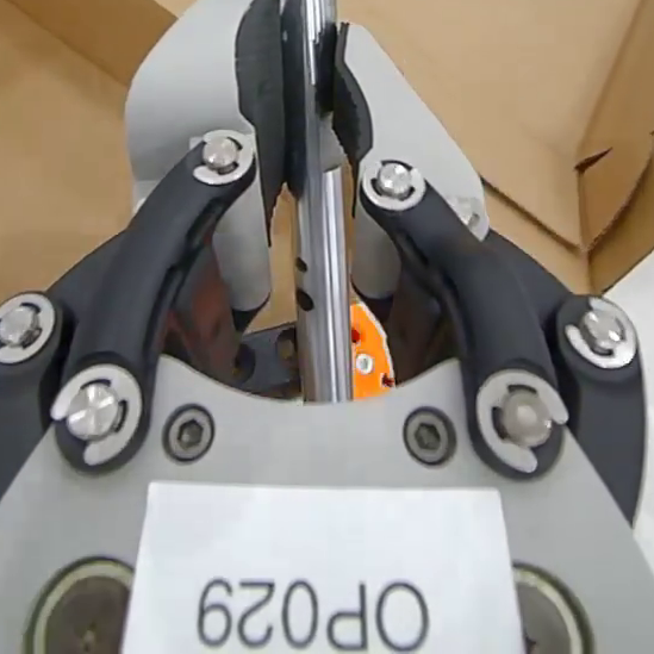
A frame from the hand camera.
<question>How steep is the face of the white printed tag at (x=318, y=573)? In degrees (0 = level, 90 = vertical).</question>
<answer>25°</answer>
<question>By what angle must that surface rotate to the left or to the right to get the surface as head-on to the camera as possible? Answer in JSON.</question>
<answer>{"turn": "left", "degrees": 1}</answer>
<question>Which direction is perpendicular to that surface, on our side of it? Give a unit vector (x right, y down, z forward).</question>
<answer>[0.03, -0.42, -0.91]</answer>
